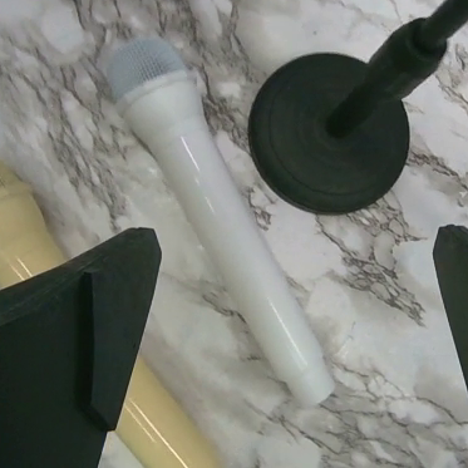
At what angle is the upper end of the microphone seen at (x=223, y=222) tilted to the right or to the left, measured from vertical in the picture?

Left by 28 degrees.

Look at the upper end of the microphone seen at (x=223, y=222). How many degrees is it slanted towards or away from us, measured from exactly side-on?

Towards by 4 degrees.

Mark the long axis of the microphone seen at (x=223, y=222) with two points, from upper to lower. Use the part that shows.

(x=130, y=42) and (x=318, y=402)

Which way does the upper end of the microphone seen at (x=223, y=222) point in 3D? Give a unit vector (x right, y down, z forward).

x=-0.46, y=-0.88, z=-0.08

